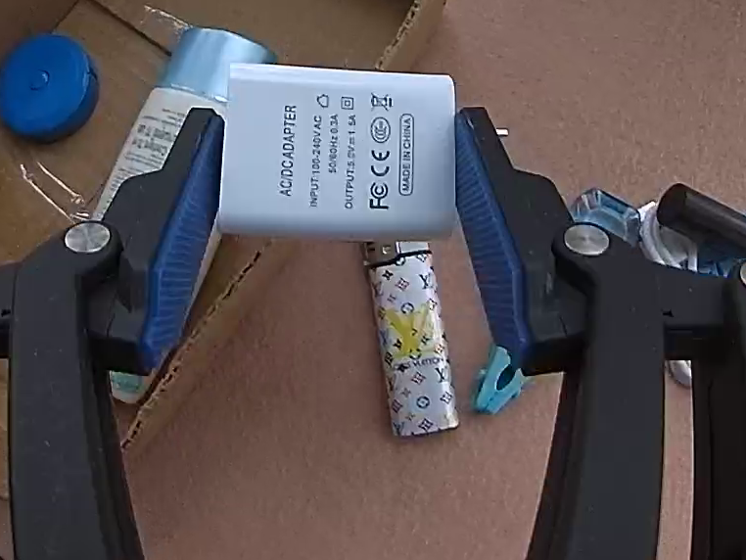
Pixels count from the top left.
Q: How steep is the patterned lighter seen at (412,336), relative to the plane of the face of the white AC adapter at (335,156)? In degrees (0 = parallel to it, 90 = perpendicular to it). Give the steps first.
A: Ends: lower (427,434); upper (396,238)
Axis, upper to lower (right, down, forward): [0.14, 0.98, -0.13]
Other normal: [0.08, 0.05, -1.00]
Result: 11 deg
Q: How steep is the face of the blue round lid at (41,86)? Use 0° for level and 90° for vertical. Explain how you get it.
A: Normal (right, down, forward): [0.01, -0.11, -0.99]
Up: [-0.02, -0.12, -0.99]
Result: 2 deg
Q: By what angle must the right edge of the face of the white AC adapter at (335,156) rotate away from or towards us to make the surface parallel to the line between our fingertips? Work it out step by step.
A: Normal (right, down, forward): [0.08, 0.05, -1.00]
Line between the fingertips: [1.00, -0.01, 0.06]
Result: turn it towards us by 1 deg
